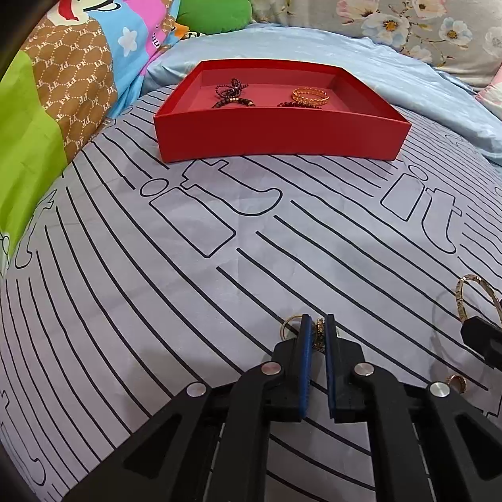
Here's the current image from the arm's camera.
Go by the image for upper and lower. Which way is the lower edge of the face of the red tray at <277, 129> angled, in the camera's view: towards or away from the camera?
Away.
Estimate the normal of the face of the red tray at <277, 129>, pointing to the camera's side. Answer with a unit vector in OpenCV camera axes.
x=0.09, y=0.83, z=-0.55
